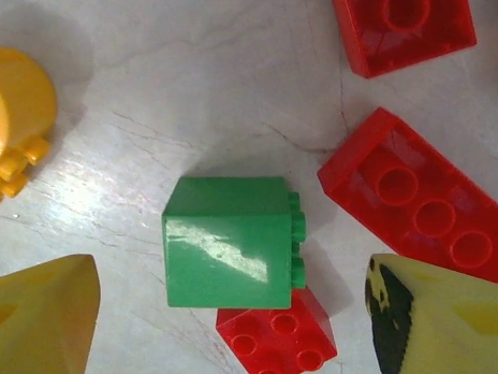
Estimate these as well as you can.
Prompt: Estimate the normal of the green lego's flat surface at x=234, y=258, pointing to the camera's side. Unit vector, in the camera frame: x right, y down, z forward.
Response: x=-0.01, y=0.36, z=-0.93

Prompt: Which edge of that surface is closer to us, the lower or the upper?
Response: Upper

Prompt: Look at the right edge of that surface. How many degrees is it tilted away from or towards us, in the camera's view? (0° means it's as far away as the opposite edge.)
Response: 3 deg towards

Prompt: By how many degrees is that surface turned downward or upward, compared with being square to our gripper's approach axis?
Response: 15 deg up

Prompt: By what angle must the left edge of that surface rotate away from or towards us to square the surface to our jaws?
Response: Turn it 3 deg towards us

